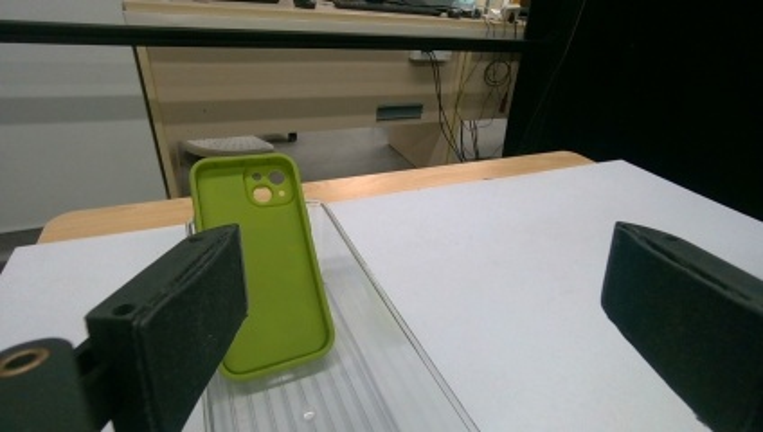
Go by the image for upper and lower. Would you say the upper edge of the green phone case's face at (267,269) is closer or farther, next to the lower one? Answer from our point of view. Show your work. Normal (right, down, forward): x=0.33, y=-0.35, z=-0.88
Result: Farther
